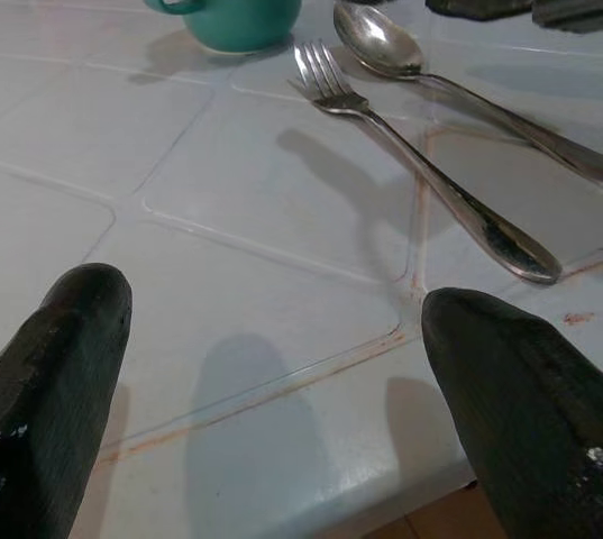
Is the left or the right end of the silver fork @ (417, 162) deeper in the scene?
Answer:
the left end
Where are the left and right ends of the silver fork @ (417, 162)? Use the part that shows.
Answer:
(292, 51) and (553, 282)
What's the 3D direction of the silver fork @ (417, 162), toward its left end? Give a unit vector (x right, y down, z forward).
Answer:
[-0.43, -0.68, 0.59]
